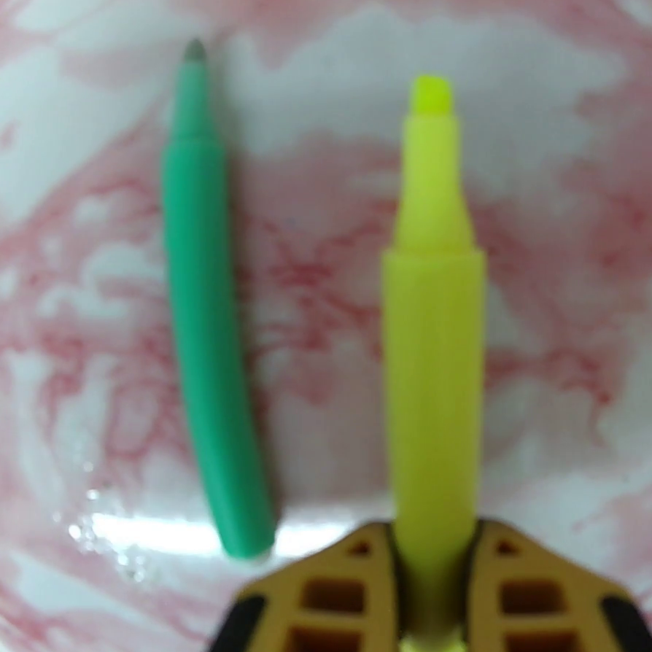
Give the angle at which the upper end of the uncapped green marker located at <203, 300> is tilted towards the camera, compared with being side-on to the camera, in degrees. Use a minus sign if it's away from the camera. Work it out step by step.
Ends: upper <199, 40>; lower <257, 557>
Axis, lower to upper (right, down, forward): [-0.11, -0.99, -0.12]
Result: 3
